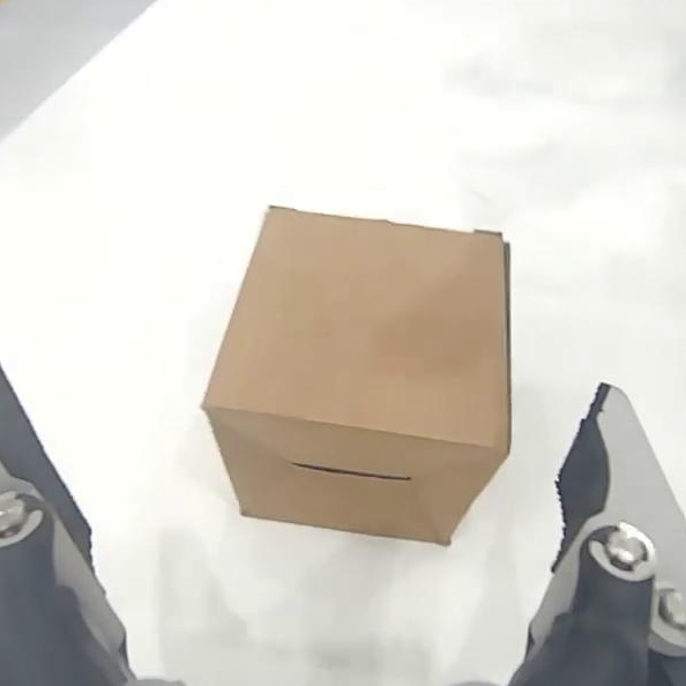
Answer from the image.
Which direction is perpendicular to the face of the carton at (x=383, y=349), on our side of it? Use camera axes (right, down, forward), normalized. [0.06, -0.55, -0.83]
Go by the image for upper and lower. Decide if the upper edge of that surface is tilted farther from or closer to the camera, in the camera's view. Farther
